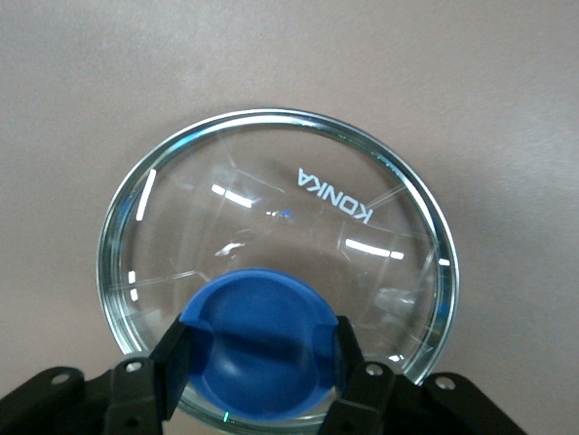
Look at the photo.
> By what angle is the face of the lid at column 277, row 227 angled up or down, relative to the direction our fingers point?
7 degrees down
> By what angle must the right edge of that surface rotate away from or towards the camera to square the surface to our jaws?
turn it 4 degrees away from the camera
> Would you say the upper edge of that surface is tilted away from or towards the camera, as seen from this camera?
towards
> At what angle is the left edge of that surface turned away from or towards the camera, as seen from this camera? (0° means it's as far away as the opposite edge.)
6 degrees away
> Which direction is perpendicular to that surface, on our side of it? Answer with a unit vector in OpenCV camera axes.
(-0.06, 0.24, -0.97)
